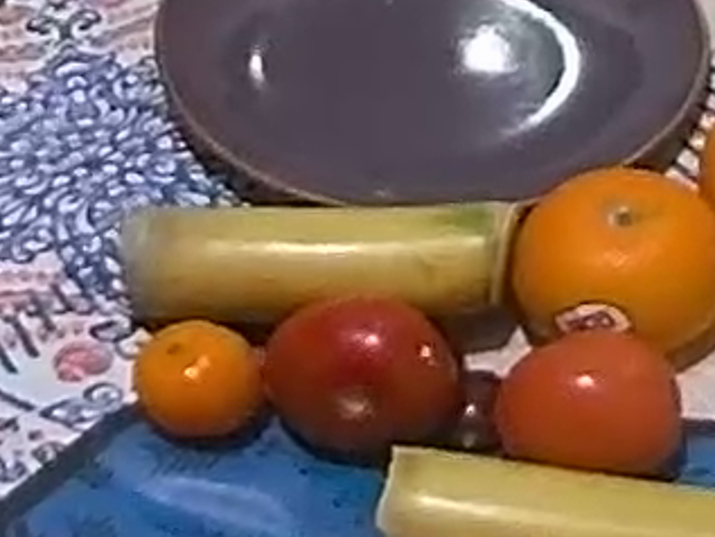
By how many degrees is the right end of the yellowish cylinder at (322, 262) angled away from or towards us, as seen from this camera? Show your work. Ends: right (526, 251); left (118, 260)
Axis, left to right (right, down, forward): [1.00, -0.05, -0.06]
Result: Towards us by 5 degrees.
